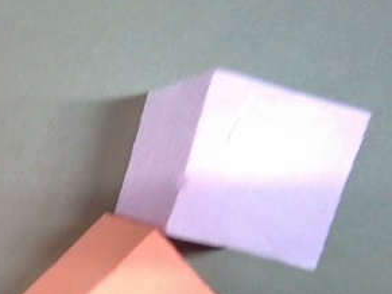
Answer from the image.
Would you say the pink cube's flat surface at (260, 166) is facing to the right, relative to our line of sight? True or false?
True
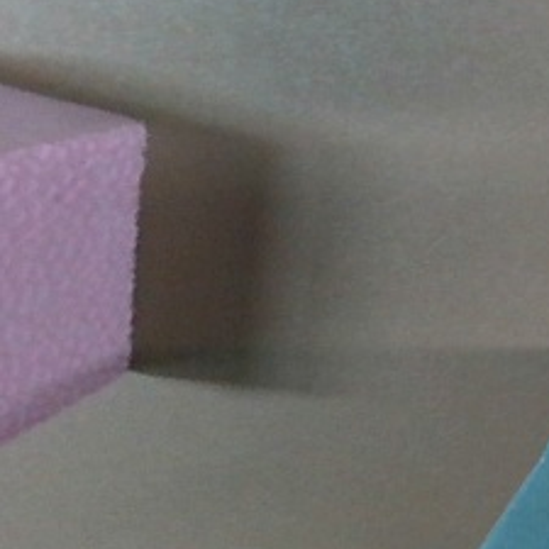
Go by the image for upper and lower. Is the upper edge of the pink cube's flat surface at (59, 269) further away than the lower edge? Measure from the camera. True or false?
False
